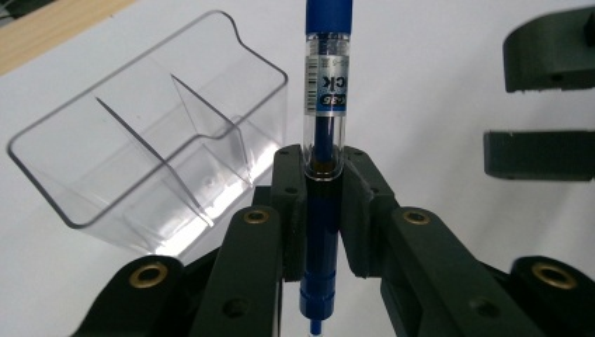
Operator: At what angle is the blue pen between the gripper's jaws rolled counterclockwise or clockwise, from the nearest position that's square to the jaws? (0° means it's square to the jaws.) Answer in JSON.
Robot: {"direction": "none", "degrees": 0}
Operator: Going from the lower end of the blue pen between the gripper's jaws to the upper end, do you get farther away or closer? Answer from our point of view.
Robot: Closer.
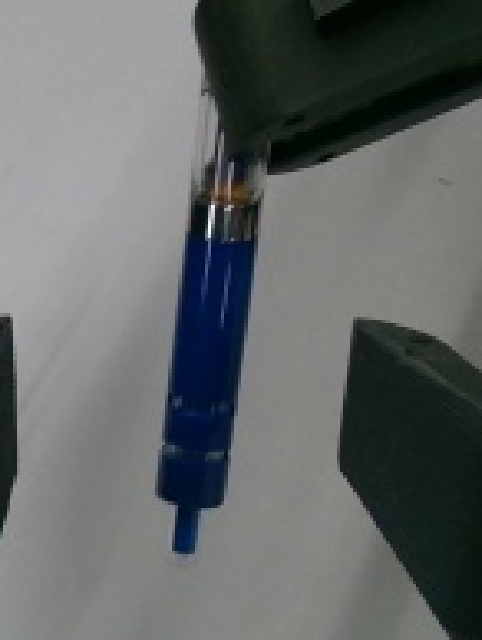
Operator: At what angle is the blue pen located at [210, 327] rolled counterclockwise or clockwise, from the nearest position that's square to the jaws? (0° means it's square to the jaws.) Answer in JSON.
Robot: {"direction": "clockwise", "degrees": 6}
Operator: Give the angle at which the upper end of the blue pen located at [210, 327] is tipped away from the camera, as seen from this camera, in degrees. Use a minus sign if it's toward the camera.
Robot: -4
